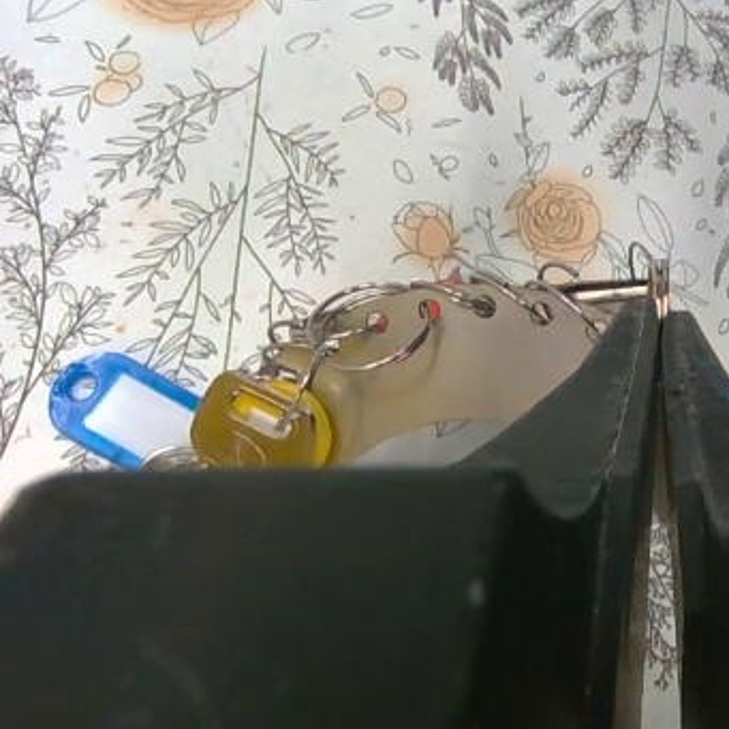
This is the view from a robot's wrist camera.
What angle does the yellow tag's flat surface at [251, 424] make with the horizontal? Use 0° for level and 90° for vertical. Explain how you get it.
Normal (right, down, forward): [-0.47, 0.06, -0.88]
Up: [-0.06, -0.28, -0.96]
Result: 31 deg
